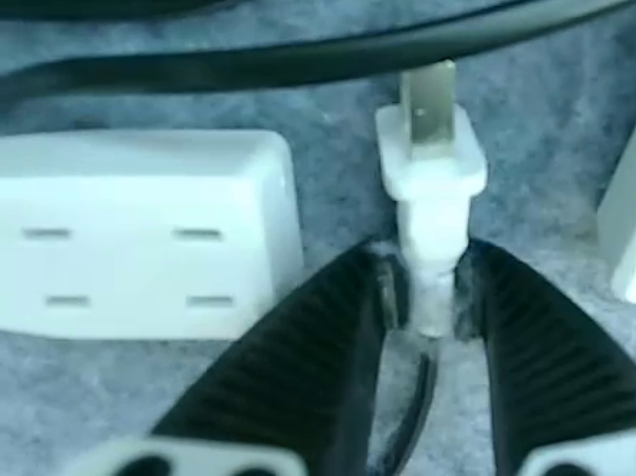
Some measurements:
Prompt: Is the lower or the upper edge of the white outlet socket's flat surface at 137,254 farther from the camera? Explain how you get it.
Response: Normal (right, down, forward): x=-0.17, y=0.57, z=-0.80
Result: The lower edge

